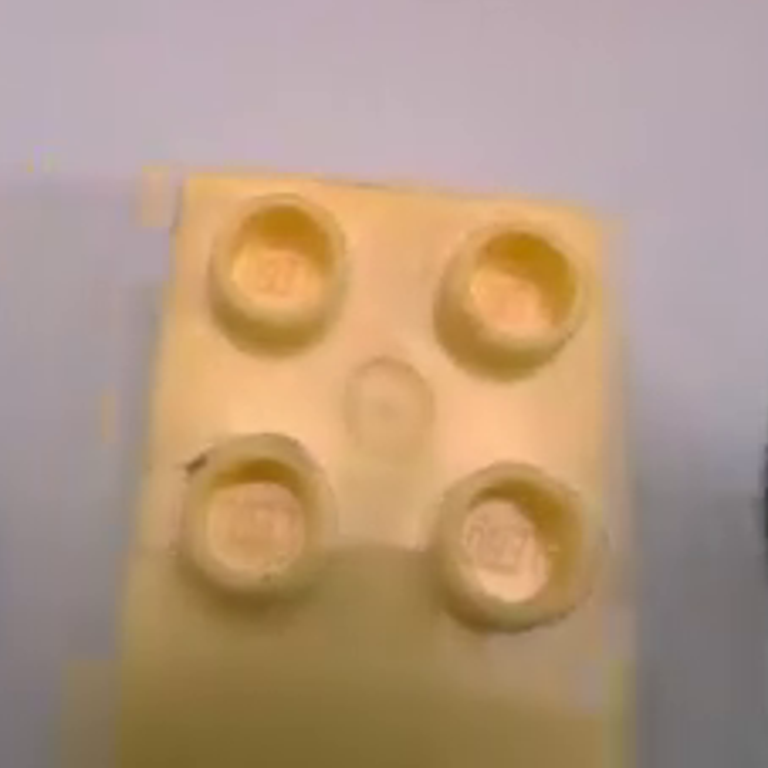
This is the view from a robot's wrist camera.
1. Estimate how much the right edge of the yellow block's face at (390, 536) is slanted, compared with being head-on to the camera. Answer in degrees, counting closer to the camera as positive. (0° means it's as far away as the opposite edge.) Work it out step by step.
Normal (right, down, forward): x=0.13, y=-0.14, z=-0.98
Result: -8
